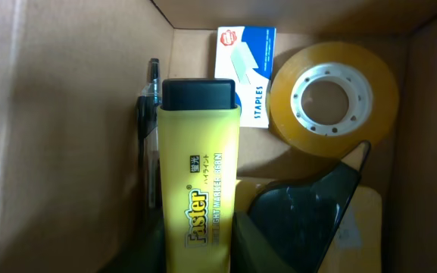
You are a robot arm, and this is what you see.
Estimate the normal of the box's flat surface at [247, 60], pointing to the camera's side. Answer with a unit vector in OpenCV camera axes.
x=-0.08, y=-0.05, z=-1.00

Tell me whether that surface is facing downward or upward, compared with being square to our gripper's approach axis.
Up.

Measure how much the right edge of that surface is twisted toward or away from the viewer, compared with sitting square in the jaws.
Toward by 10 degrees.

